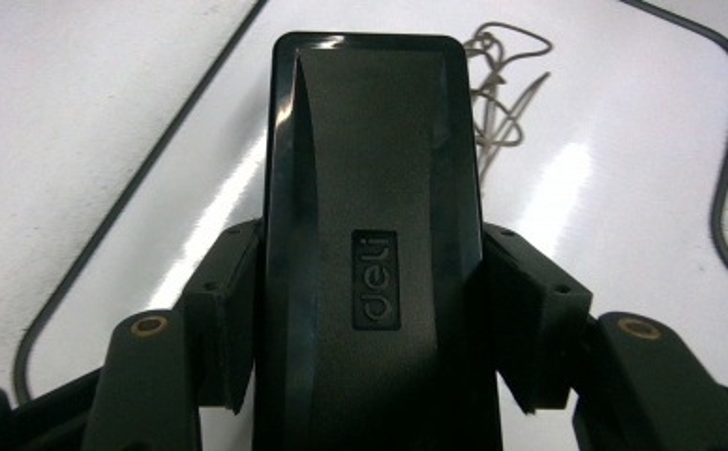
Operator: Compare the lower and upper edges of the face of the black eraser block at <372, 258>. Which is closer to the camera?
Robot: lower
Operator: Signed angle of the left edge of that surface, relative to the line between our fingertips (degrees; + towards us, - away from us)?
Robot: 1
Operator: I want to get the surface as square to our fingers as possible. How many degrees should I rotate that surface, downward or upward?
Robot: turn it down by 34°
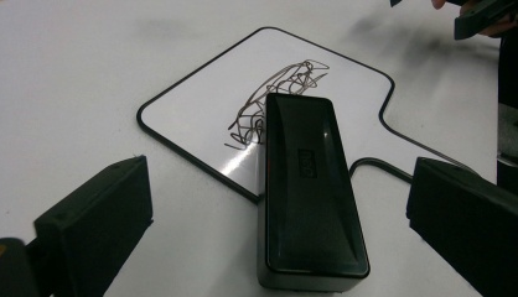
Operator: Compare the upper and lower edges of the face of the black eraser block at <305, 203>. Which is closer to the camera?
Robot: lower
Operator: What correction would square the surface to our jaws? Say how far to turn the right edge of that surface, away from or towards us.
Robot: turn it towards us by 7°
